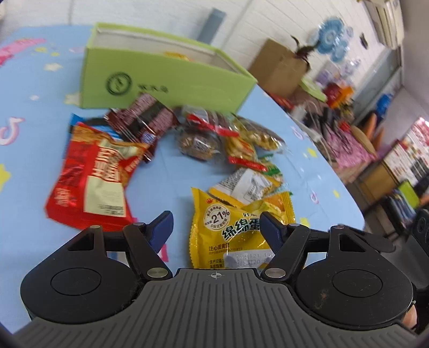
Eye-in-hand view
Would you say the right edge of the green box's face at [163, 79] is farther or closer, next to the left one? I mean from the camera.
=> farther
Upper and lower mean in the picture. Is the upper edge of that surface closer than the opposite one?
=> yep
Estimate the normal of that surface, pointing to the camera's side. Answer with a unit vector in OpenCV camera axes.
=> (0.42, 0.78, -0.45)
